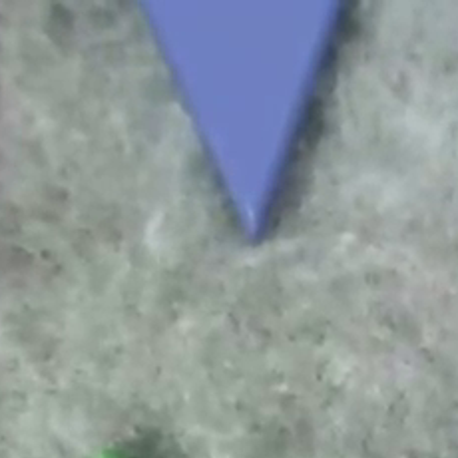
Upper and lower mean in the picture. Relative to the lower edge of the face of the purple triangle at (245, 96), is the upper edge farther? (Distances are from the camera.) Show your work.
Normal (right, down, forward): [-0.04, -0.14, -0.99]
Result: Yes.
